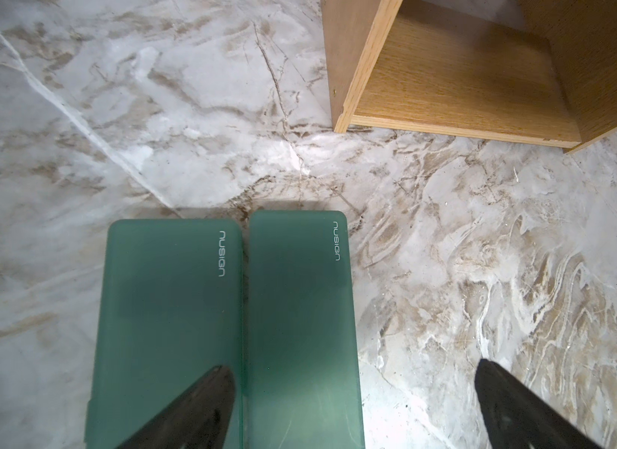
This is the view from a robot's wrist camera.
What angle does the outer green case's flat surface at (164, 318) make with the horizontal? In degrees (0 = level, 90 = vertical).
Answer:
1 degree
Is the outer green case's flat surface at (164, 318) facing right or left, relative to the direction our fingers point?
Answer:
right
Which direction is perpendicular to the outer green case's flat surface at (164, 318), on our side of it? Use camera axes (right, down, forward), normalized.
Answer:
(0.13, -0.28, -0.95)
